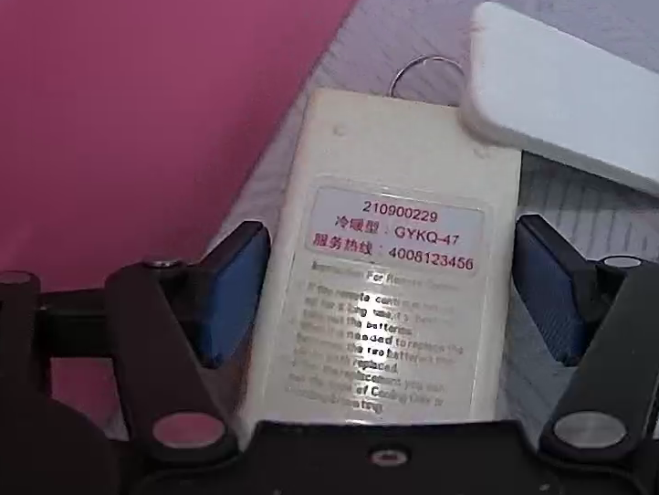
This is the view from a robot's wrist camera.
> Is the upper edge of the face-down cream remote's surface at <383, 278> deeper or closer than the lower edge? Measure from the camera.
Deeper
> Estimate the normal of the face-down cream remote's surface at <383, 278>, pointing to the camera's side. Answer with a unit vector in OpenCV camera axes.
[-0.06, -0.33, -0.94]
